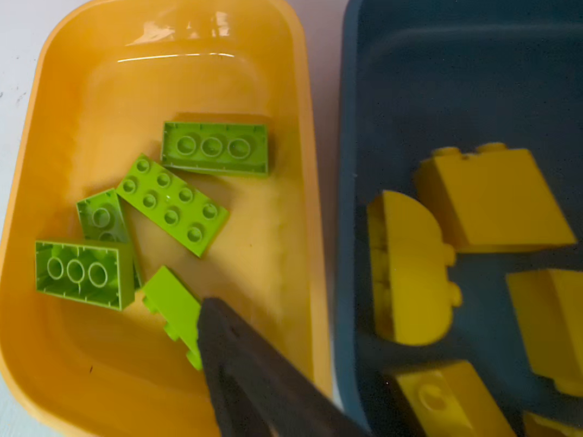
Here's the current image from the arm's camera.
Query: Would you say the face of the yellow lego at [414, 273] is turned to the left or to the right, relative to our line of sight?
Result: Right.
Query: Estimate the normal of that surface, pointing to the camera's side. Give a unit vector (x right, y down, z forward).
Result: (0.13, -0.17, -0.98)
